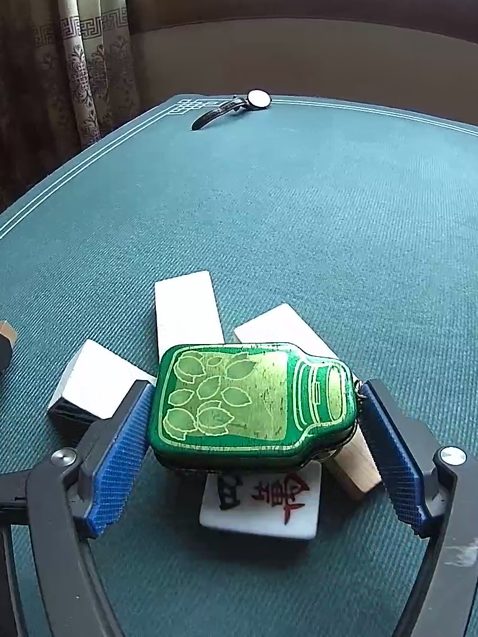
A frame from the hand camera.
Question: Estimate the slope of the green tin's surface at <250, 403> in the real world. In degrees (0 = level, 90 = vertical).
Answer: 3 degrees.

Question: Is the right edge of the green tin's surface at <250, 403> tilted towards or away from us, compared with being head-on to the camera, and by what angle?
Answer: Towards by 7 degrees.

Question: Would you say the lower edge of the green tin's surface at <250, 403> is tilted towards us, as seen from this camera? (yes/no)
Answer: Yes.

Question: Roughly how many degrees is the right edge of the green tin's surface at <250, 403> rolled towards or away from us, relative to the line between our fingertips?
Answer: Towards by 5 degrees.

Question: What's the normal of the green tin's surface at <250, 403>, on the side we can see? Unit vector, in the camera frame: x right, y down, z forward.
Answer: (-0.13, -0.61, -0.78)

